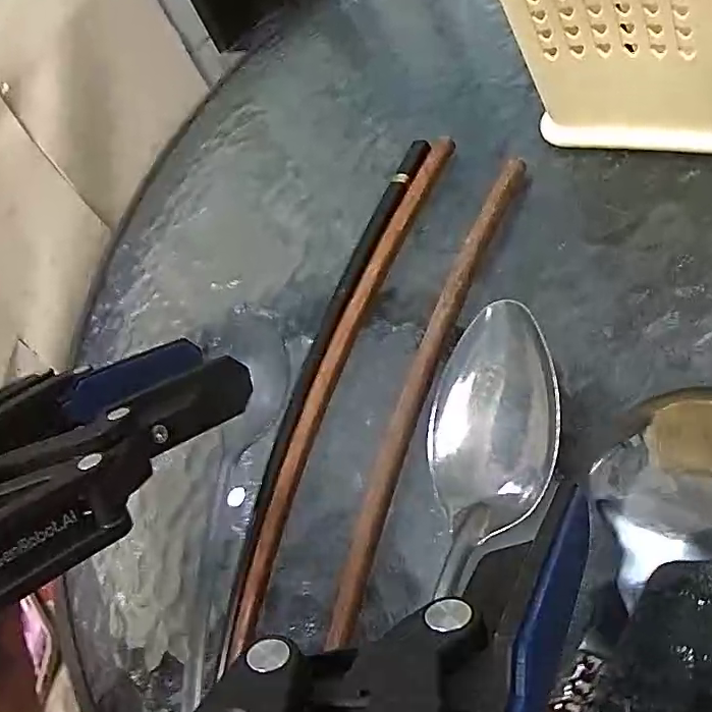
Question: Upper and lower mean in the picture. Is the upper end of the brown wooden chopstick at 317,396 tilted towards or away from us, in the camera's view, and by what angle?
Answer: 17 deg away

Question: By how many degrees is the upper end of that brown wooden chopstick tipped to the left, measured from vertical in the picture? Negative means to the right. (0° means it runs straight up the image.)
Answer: -22

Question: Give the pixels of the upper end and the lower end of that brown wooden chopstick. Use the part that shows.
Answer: 448,139 and 232,668

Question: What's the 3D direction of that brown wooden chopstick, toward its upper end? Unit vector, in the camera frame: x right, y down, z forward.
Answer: [0.40, -0.86, 0.32]

